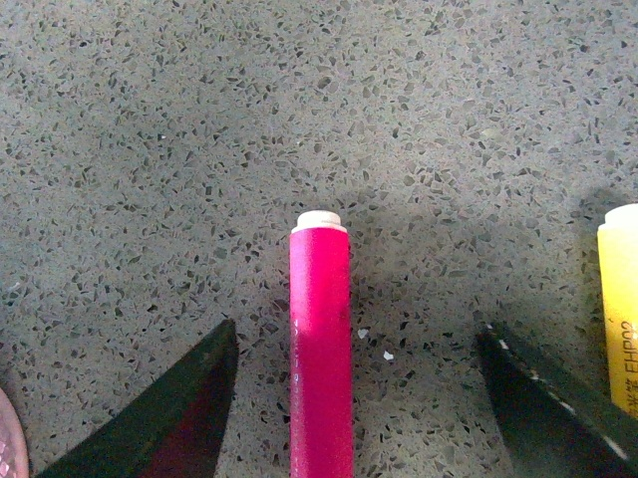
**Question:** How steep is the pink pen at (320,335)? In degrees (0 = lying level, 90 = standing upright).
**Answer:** 3°

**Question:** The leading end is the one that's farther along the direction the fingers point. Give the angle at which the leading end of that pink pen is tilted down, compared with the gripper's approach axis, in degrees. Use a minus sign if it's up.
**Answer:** -53

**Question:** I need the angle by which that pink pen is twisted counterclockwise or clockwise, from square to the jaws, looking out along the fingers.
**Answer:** counterclockwise by 2°

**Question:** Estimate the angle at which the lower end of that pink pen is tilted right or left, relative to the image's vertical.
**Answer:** right by 1°

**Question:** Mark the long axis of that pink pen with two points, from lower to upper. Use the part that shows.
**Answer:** (322,477) and (318,211)

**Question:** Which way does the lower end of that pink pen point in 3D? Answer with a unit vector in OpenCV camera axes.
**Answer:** (0.02, 0.99, -0.14)

